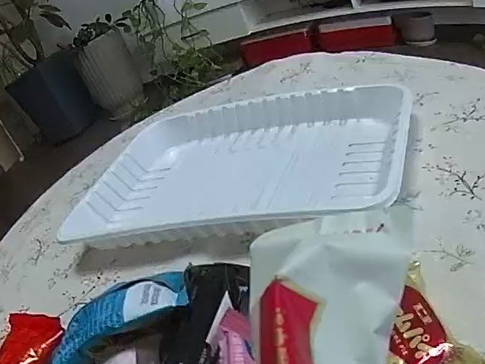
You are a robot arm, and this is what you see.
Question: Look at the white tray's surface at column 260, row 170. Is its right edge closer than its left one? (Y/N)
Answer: Y

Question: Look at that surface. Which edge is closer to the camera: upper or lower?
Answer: the lower edge

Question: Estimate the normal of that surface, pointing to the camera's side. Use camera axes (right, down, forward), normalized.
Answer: [-0.33, -0.81, -0.49]

